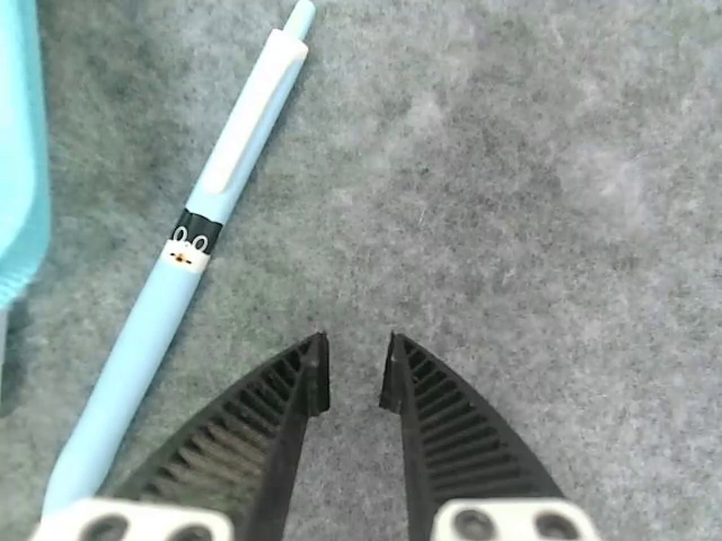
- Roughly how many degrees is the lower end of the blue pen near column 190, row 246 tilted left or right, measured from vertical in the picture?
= left by 26°
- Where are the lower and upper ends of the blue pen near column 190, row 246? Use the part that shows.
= column 59, row 518 and column 309, row 0
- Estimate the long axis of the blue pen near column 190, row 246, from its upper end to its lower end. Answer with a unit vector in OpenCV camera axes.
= x=-0.40, y=0.91, z=-0.11
